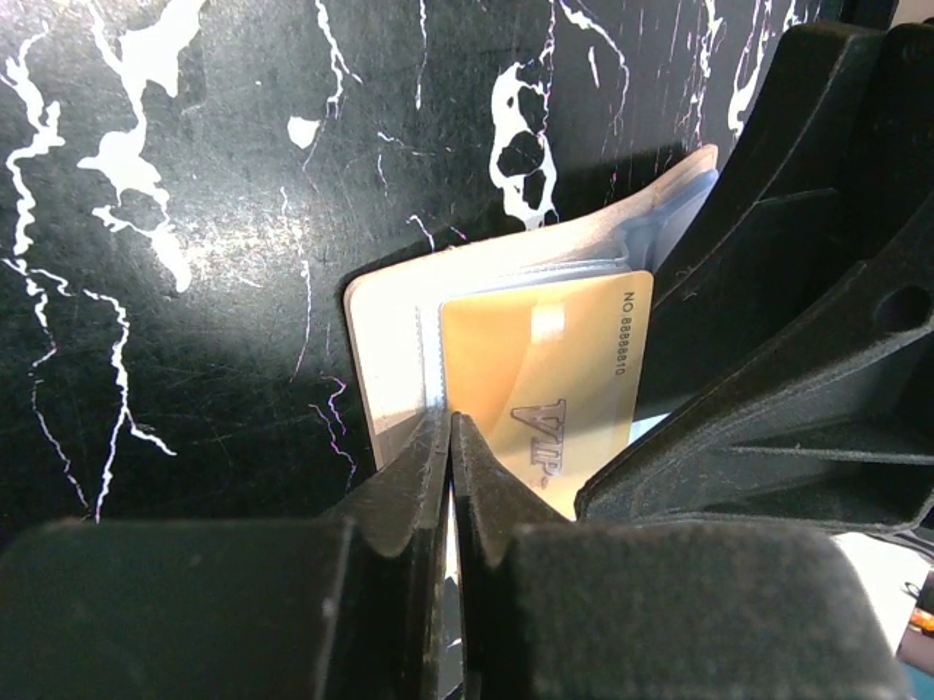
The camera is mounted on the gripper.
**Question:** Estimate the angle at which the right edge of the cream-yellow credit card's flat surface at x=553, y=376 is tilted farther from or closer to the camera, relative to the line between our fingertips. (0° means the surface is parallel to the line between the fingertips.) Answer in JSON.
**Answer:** {"direction": "farther", "degrees": 12}

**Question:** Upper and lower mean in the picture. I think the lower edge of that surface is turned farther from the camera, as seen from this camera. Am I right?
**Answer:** yes

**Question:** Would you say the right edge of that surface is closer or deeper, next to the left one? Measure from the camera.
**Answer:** deeper

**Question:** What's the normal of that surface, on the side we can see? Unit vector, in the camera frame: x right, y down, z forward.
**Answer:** [0.23, 0.51, -0.83]

